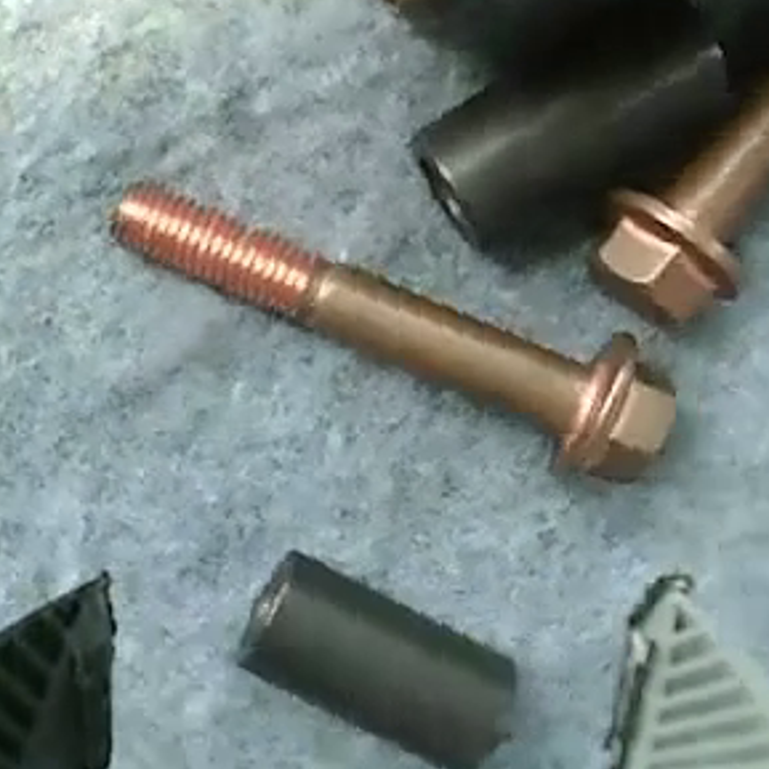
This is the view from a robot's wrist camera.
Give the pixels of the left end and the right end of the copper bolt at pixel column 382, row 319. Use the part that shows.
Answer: column 116, row 207 and column 665, row 438
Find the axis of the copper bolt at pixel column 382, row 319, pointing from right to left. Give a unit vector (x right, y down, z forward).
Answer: x=-0.92, y=-0.40, z=-0.05
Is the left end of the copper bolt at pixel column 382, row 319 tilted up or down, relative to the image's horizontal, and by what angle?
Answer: Up by 23°
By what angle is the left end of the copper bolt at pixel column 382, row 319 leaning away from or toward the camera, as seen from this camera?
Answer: Toward by 2°
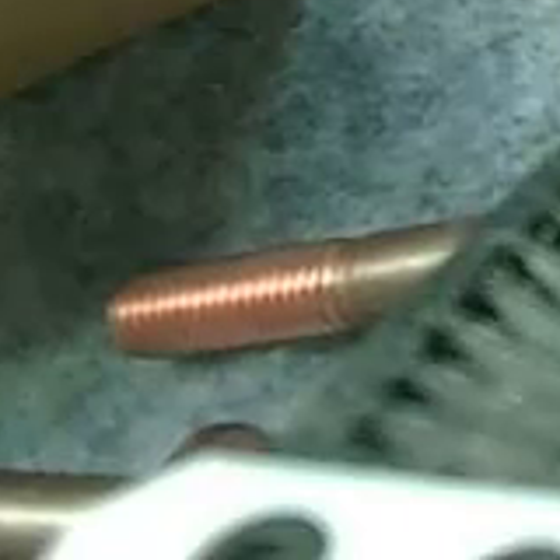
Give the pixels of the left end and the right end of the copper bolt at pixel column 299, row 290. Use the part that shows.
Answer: column 110, row 329 and column 473, row 253
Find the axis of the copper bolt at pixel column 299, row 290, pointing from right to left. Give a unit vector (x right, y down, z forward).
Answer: x=-0.79, y=0.12, z=0.60
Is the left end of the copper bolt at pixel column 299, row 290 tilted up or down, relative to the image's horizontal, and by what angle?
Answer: Down by 12°
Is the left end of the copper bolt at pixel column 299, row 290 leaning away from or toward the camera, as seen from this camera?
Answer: Away
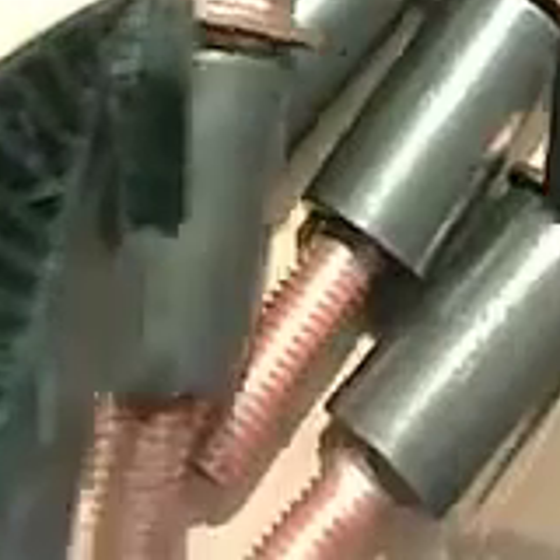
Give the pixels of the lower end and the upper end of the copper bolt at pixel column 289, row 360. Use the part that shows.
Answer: column 220, row 494 and column 354, row 233
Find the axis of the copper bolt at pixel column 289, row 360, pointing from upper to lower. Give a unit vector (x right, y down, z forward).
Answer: x=-0.49, y=0.87, z=-0.02
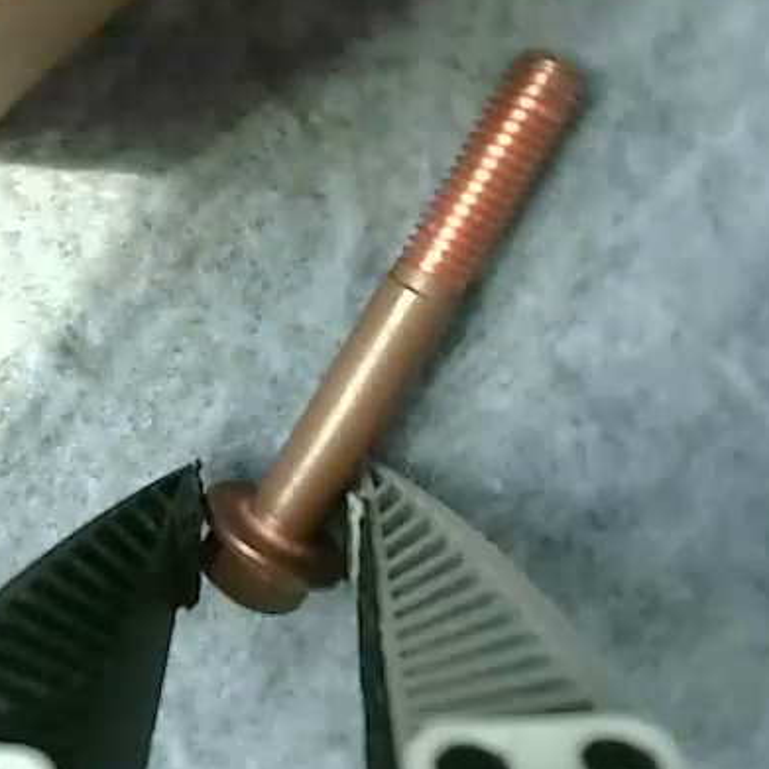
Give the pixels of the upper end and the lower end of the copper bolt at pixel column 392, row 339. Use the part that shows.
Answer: column 561, row 60 and column 235, row 599
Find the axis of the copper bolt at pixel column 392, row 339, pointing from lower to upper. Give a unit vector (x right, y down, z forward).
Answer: x=0.51, y=-0.84, z=-0.17
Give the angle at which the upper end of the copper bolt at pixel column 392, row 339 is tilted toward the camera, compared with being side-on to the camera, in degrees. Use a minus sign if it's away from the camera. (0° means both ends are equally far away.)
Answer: 8
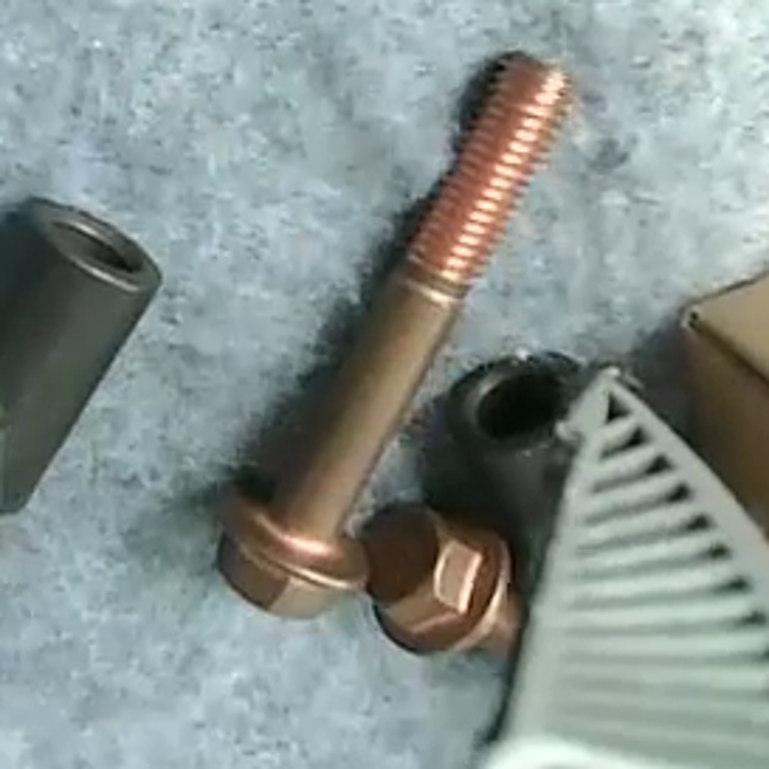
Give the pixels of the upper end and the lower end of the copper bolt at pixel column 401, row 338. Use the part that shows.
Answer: column 544, row 62 and column 263, row 608
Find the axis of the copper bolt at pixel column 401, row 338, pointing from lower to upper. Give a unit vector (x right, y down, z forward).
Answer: x=0.44, y=-0.87, z=-0.24
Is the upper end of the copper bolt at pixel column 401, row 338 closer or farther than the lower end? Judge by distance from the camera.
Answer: Closer
